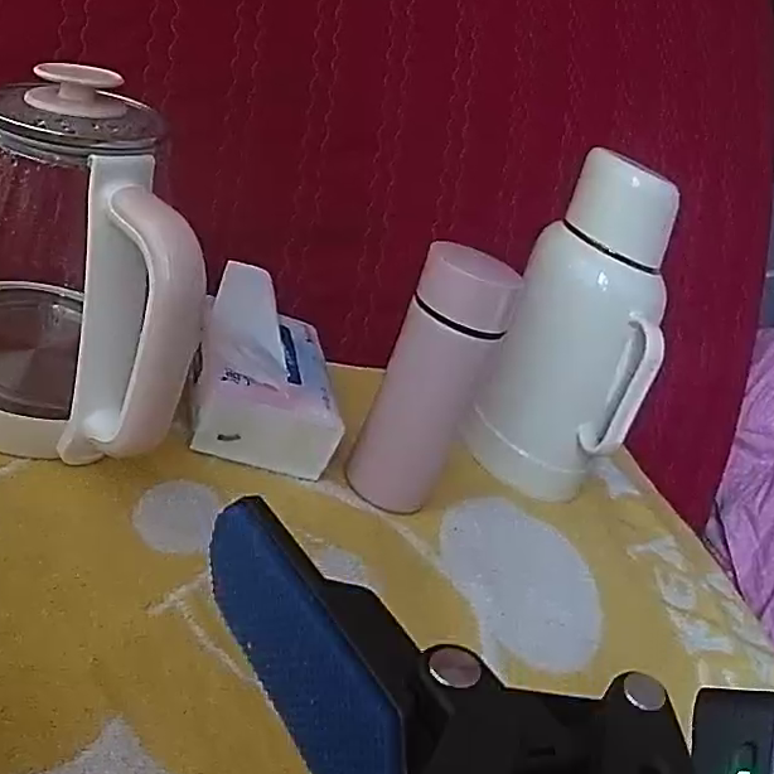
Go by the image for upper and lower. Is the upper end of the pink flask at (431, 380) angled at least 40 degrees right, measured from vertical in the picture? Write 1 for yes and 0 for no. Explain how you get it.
Ends: upper (478, 250); lower (375, 506)
Result: 0
